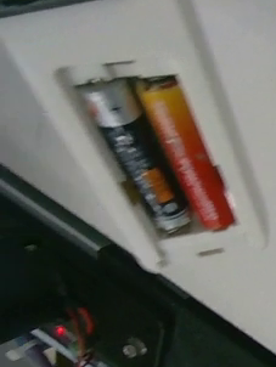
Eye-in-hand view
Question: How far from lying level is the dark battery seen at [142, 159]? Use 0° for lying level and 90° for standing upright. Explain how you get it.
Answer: Ends: upper [96, 80]; lower [183, 228]
Axis, lower to upper (right, down, forward): [-0.38, -0.81, -0.44]
Up: [-0.76, 0.30, -0.57]
Result: 17°

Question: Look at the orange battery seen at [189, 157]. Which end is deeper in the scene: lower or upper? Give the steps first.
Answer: Ends: upper [152, 77]; lower [222, 229]
Axis, lower to upper (right, down, forward): [-0.35, -0.84, -0.42]
Result: the lower end

